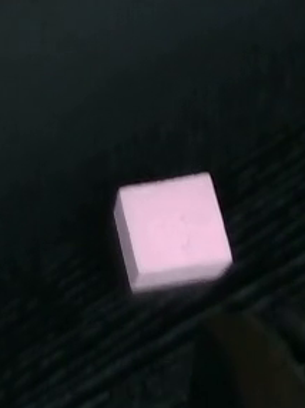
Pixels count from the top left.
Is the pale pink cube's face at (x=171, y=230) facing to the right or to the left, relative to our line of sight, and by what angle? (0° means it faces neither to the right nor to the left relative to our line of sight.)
right by 5°
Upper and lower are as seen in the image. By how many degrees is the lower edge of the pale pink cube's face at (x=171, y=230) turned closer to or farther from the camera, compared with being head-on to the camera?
closer by 8°
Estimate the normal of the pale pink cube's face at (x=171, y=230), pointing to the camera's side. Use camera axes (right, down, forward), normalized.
x=0.07, y=-0.16, z=-0.98
